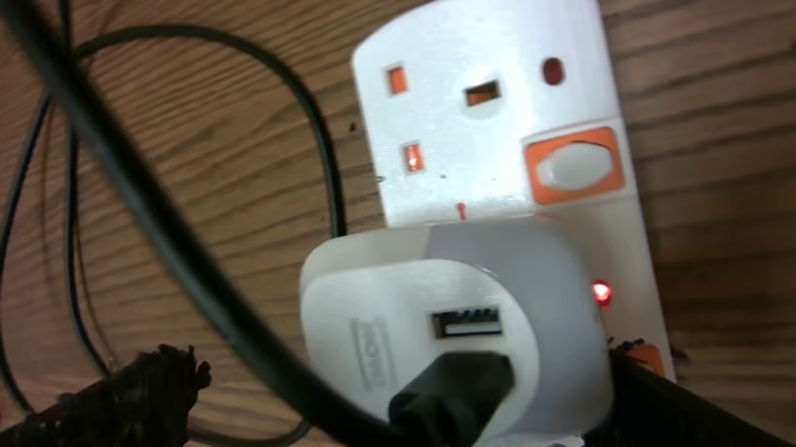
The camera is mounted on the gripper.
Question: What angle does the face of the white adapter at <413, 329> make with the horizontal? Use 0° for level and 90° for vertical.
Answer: 1 degree

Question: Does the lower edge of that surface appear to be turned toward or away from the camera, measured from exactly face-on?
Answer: Away

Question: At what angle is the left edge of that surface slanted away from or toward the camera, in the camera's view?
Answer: 25 degrees away

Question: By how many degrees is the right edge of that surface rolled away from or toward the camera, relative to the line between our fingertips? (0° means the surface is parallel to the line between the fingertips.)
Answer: 26 degrees toward

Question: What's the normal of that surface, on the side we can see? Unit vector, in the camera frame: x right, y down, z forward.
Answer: x=-0.44, y=0.10, z=-0.90

